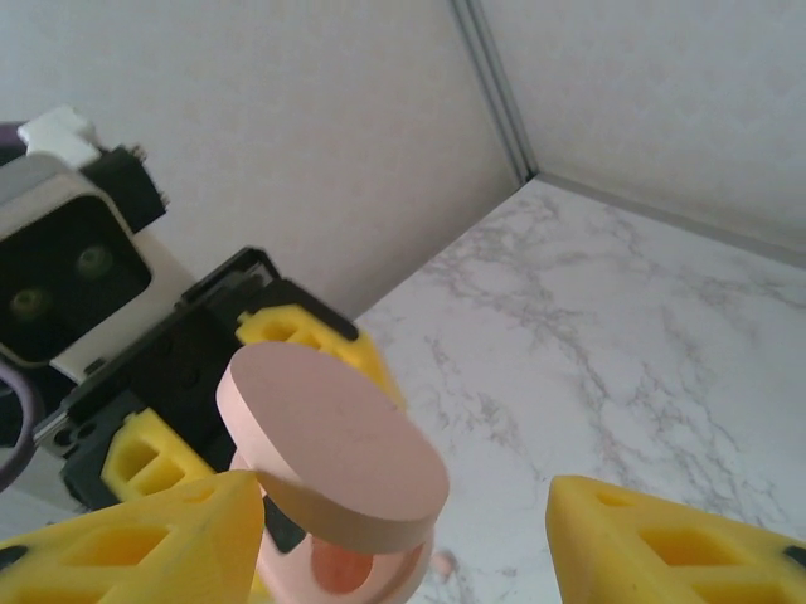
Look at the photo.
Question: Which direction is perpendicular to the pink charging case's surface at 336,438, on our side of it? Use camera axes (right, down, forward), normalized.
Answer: (0.52, -0.80, -0.30)

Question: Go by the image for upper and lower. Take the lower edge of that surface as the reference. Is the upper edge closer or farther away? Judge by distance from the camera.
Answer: Farther away

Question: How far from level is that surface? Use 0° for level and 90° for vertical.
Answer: 62 deg

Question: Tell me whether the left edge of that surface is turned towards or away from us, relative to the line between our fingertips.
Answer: Towards us

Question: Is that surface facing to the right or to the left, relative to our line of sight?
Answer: To the right

